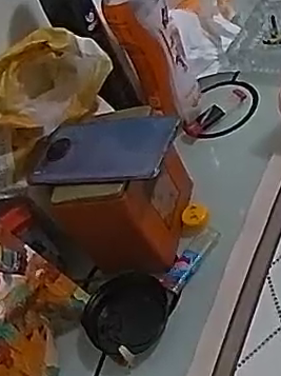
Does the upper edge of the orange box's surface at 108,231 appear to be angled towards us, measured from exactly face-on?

yes

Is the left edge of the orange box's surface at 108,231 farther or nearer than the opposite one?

farther

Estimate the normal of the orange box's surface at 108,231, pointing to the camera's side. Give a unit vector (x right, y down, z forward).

(-0.28, 0.75, -0.60)

